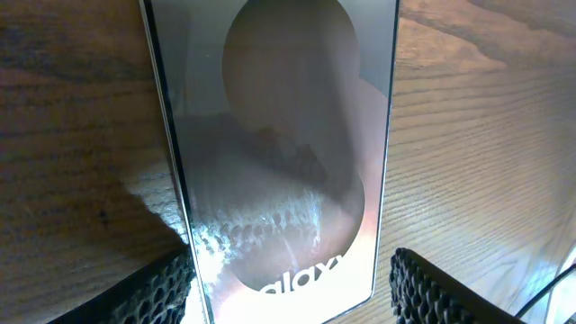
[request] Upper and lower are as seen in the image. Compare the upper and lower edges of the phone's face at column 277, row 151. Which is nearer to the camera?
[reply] The upper edge
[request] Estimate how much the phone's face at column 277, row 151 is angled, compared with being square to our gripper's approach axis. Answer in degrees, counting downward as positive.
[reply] -8
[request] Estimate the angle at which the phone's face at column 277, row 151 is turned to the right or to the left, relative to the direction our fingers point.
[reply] 31° to the right
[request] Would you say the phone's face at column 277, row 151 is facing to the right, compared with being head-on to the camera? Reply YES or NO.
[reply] YES
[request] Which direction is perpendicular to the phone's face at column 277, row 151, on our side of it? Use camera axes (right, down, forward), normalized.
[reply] (0.51, 0.27, -0.82)
